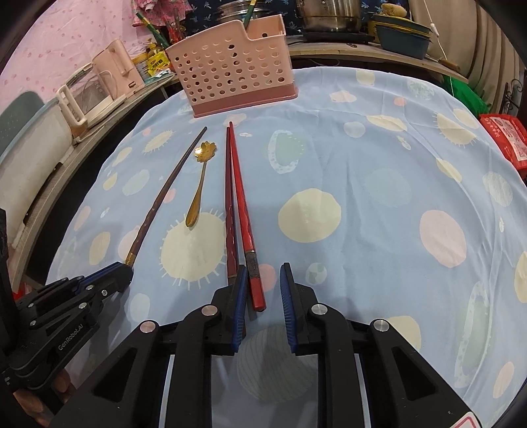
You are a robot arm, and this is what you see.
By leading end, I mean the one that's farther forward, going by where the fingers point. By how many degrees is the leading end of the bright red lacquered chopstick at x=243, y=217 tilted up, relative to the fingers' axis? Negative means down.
38
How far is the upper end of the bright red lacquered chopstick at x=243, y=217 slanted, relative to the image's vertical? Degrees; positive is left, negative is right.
9
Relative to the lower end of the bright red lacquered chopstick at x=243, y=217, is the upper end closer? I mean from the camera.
No
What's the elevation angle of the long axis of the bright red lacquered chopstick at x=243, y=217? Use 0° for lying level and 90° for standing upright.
1 degree
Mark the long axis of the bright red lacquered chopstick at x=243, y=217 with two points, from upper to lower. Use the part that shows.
x=230, y=122 and x=260, y=311
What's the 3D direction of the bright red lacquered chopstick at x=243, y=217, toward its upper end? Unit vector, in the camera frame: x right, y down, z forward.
[-0.18, -0.76, 0.62]
